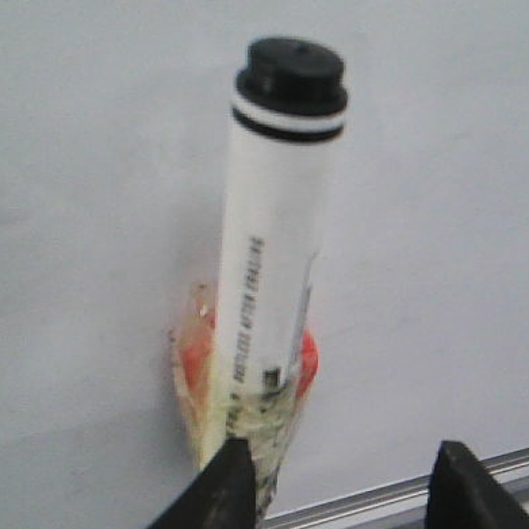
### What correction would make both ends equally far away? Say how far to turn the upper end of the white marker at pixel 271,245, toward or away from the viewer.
Turn it 35 degrees away from the viewer.

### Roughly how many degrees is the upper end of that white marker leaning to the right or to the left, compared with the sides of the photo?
8 degrees right.

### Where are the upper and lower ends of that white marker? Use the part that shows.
298,39 and 244,442

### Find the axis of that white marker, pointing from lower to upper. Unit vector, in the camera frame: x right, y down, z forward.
(0.11, -0.83, -0.55)

